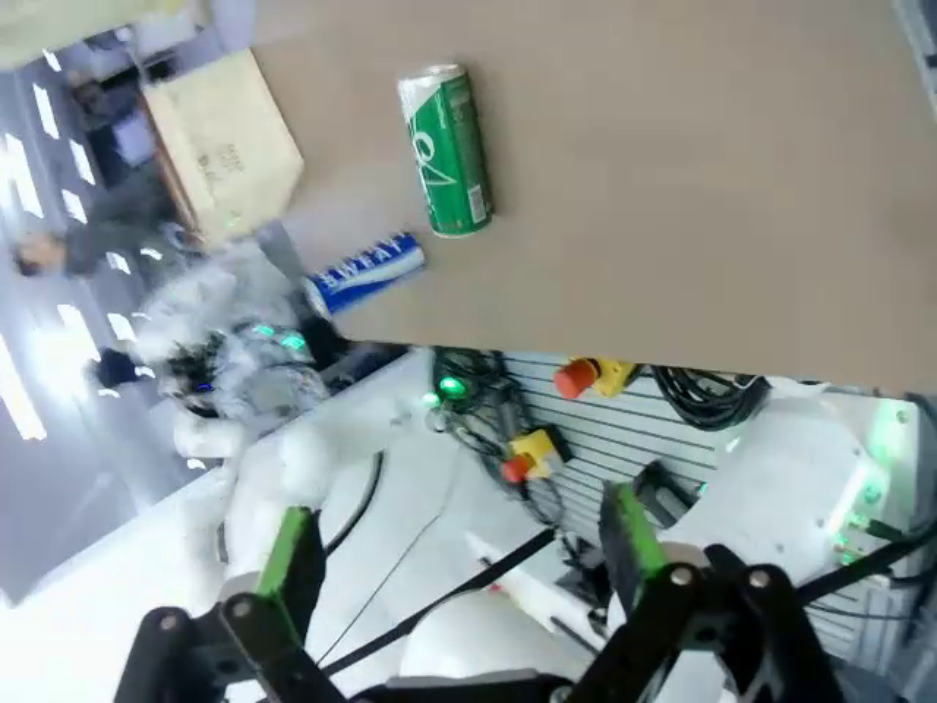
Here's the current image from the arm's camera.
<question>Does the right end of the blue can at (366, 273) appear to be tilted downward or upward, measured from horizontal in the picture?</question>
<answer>up</answer>
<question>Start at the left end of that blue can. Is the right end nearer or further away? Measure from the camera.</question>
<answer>further away</answer>
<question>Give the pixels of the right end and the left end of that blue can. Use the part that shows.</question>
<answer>(420, 247) and (312, 299)</answer>
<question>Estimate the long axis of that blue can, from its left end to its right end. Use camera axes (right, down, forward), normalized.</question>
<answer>[0.82, -0.46, 0.35]</answer>
